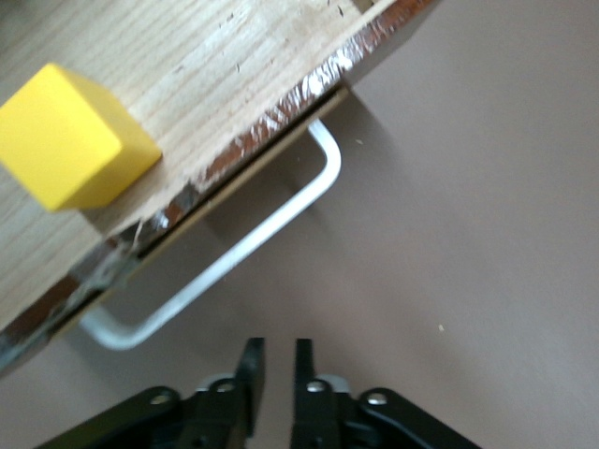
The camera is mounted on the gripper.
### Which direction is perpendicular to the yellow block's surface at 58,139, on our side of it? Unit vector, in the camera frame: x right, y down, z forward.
[0.01, 0.12, -0.99]

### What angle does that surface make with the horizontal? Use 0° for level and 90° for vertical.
4 deg

